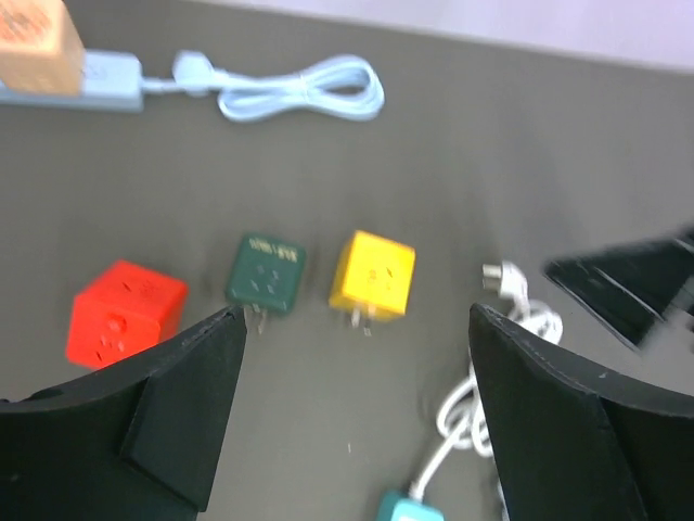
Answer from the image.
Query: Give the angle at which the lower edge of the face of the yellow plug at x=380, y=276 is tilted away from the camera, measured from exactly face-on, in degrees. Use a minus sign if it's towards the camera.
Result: -14
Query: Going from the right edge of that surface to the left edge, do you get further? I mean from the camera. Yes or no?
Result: no
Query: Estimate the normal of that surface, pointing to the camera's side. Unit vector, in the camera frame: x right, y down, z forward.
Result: x=0.26, y=-0.27, z=-0.93
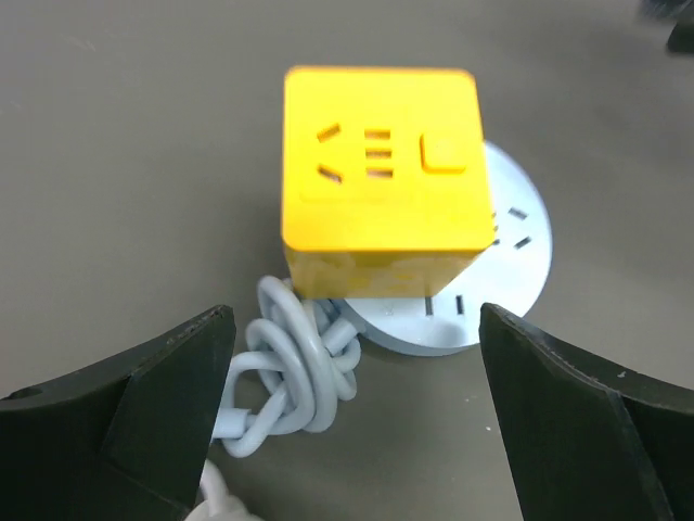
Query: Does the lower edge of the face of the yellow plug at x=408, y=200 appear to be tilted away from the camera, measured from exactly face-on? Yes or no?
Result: no
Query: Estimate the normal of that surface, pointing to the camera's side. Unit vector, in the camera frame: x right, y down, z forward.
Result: x=0.05, y=-0.23, z=-0.97
